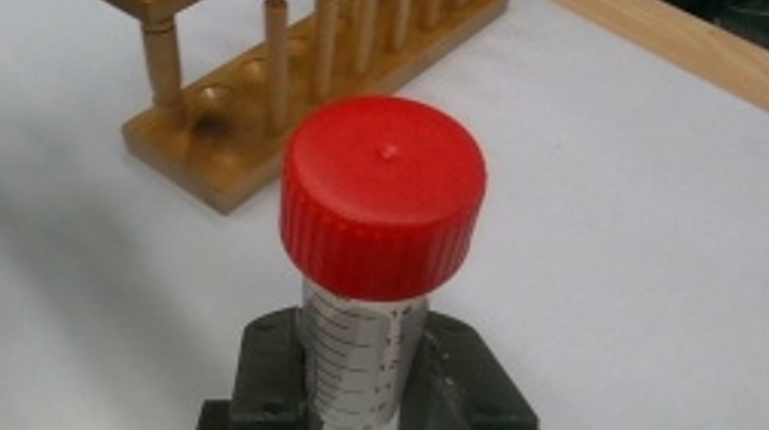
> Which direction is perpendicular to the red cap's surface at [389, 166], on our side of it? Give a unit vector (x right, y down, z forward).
[0.13, -0.76, -0.64]
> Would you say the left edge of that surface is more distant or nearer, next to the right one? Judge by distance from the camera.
nearer
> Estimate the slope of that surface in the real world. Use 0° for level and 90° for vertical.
3 deg
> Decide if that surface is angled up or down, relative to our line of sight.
up
